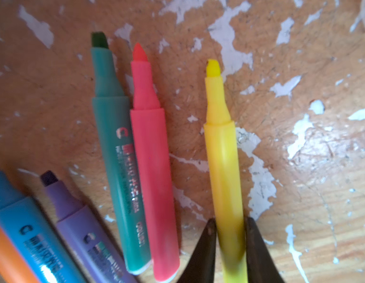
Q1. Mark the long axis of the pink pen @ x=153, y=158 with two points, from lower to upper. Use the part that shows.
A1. x=167, y=282 and x=140, y=43

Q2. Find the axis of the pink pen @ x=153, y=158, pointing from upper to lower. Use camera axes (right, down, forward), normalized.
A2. [0.07, 0.97, 0.25]

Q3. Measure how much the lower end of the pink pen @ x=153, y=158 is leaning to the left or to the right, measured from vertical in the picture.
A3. To the right by 7 deg.

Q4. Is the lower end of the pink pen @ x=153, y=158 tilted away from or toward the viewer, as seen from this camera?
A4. Away from the viewer.

